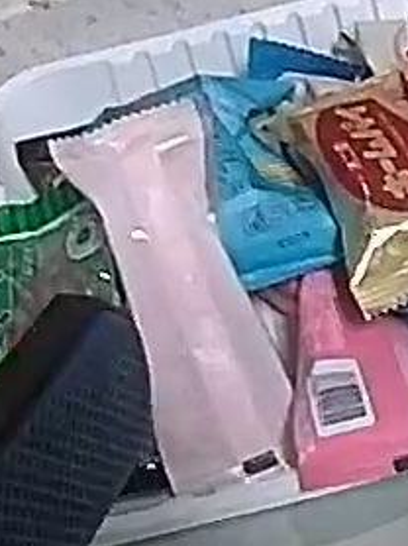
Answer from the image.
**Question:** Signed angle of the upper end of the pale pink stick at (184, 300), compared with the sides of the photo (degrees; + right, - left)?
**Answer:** -18

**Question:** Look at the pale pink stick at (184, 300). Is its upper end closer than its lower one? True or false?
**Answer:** True

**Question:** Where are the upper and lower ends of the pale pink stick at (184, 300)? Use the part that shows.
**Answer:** (128, 112) and (250, 485)

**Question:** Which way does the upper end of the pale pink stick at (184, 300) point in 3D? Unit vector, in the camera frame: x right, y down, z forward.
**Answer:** (-0.29, -0.93, -0.21)

